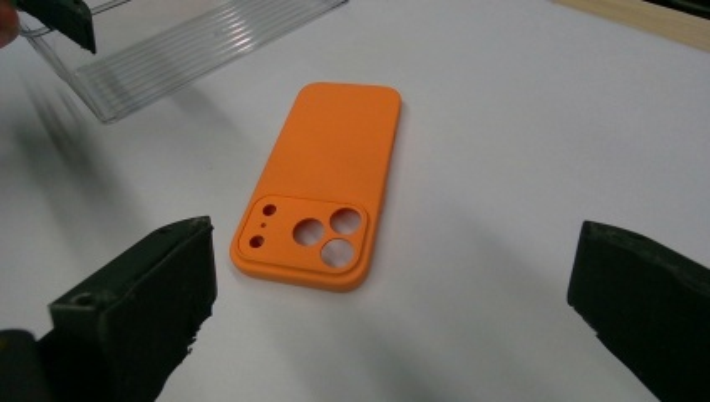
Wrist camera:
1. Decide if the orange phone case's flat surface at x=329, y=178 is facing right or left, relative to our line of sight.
left
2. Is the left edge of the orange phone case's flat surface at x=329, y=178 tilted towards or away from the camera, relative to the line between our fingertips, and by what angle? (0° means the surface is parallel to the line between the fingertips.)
away by 5 degrees
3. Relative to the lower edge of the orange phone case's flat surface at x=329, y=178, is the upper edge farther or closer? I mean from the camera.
farther
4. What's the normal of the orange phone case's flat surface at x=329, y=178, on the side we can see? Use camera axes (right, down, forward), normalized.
x=-0.08, y=-0.60, z=-0.80
